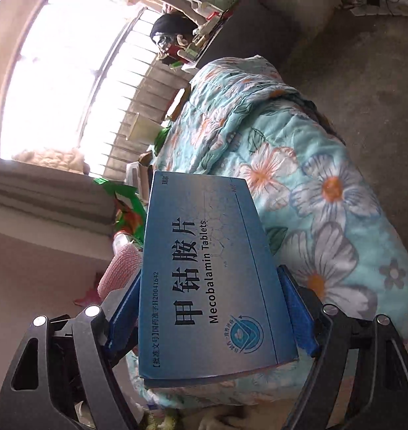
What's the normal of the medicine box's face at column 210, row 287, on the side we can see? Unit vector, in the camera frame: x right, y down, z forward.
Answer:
x=0.16, y=-0.70, z=-0.69
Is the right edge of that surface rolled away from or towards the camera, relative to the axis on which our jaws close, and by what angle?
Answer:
Away by 10°.
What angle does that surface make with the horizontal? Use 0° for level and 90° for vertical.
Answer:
62°.
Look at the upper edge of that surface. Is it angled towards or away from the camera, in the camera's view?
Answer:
Away.
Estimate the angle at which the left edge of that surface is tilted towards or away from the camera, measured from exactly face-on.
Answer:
Towards by 12°.
